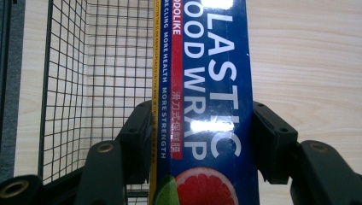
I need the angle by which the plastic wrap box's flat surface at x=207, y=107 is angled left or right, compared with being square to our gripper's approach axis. Right by 10°.
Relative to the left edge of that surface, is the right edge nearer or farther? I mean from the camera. Farther.
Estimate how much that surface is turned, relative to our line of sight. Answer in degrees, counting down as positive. -12
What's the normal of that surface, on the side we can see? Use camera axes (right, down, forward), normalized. x=0.15, y=-0.22, z=-0.96
